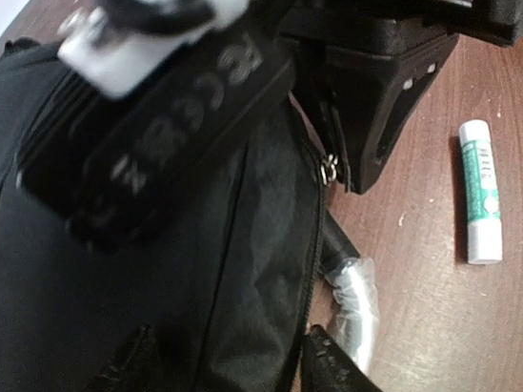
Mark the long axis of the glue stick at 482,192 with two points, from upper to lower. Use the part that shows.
469,121 and 487,264
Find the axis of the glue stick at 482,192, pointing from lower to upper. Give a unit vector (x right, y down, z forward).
[0.10, -0.95, 0.30]
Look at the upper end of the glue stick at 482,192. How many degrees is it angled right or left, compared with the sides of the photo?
7° left
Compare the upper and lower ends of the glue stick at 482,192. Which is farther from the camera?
The upper end
